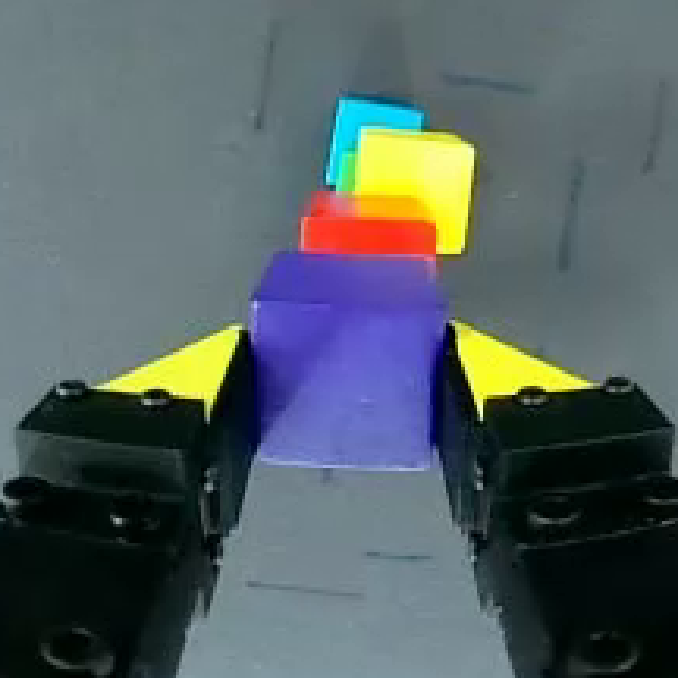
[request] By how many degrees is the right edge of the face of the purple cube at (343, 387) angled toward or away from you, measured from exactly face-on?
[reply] toward by 4°
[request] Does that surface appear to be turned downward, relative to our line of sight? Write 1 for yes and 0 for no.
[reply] 1
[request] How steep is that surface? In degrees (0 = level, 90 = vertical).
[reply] 2°
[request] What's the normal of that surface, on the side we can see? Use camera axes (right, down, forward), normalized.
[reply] (-0.07, 0.42, -0.91)
